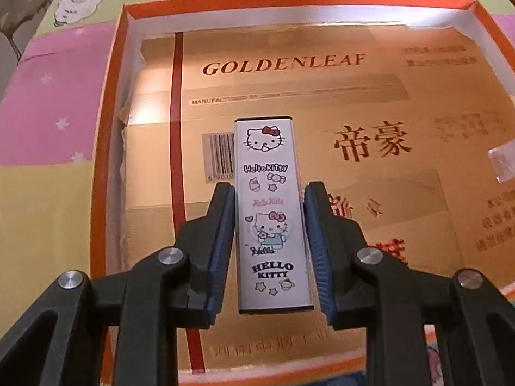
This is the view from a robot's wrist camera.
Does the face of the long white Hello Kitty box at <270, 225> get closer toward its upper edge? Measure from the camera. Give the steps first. Normal (right, down, forward): (-0.02, -0.32, -0.95)
Result: no
